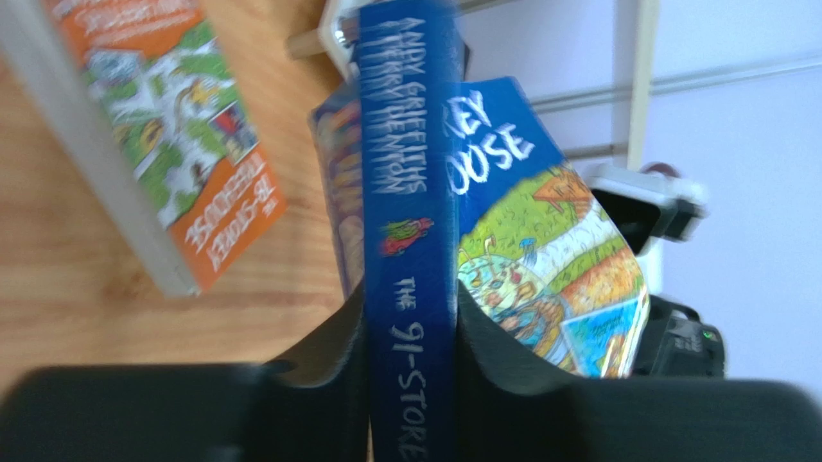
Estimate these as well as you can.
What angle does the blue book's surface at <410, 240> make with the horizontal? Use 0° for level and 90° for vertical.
74°

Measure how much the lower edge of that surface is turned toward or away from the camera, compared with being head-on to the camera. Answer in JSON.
{"direction": "away", "degrees": 1}

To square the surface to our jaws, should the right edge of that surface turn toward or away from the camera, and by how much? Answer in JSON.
{"turn": "away", "degrees": 7}

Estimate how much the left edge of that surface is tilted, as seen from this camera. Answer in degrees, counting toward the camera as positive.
-8

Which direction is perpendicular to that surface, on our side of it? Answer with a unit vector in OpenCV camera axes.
(-0.14, 0.00, -0.99)

